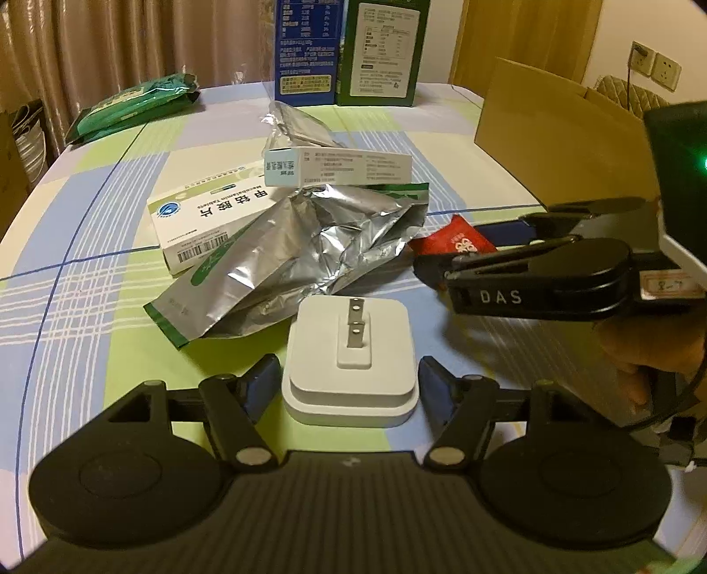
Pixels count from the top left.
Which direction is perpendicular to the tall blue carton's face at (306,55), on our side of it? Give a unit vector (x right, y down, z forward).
[0.33, 0.73, -0.59]

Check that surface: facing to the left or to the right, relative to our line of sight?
Right

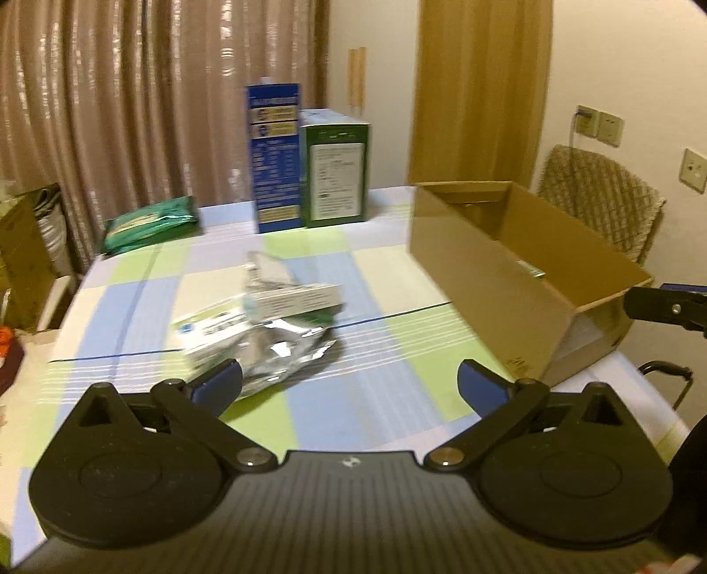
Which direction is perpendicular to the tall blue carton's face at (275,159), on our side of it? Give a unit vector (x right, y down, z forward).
[0.35, 0.57, -0.75]

